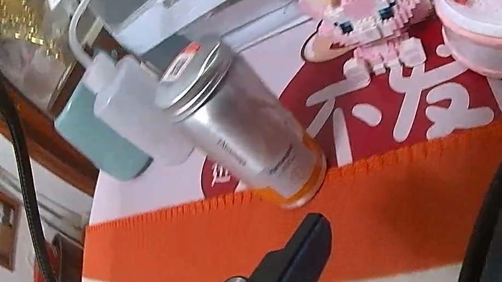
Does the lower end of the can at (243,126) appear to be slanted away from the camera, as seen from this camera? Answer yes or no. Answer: yes
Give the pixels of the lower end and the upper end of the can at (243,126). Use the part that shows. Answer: (314,193) and (178,54)
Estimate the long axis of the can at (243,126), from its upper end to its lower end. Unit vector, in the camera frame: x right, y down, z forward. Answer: [0.63, 0.57, 0.53]
